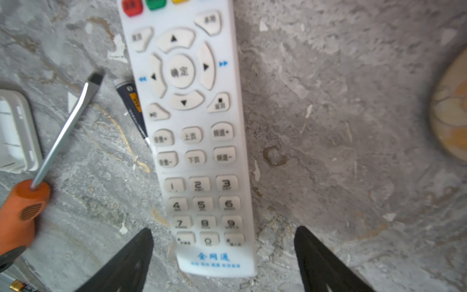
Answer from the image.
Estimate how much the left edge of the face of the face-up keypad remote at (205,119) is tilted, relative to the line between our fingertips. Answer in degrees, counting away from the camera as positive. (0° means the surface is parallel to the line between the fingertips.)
11
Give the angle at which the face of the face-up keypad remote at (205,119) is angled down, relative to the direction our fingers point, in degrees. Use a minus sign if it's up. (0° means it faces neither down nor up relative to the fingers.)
-11
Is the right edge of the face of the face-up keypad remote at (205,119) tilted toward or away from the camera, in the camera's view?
Toward the camera.
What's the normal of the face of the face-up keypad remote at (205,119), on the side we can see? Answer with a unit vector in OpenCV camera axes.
x=-0.12, y=0.28, z=-0.95
